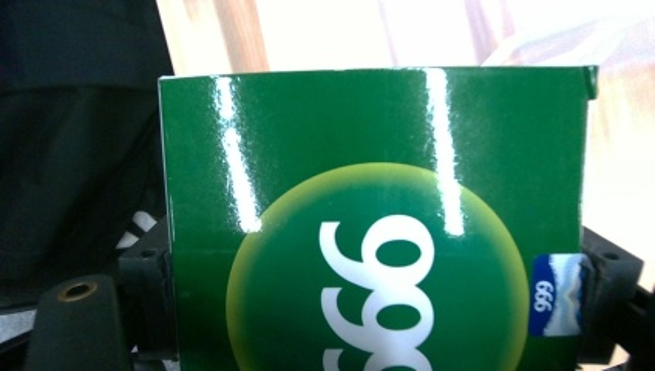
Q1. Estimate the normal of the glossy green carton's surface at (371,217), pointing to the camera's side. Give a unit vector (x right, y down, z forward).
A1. (-0.01, 0.12, -0.99)

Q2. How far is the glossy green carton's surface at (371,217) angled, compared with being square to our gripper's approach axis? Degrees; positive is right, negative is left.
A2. -1

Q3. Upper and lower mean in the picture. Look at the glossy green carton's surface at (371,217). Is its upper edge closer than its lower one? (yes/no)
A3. yes

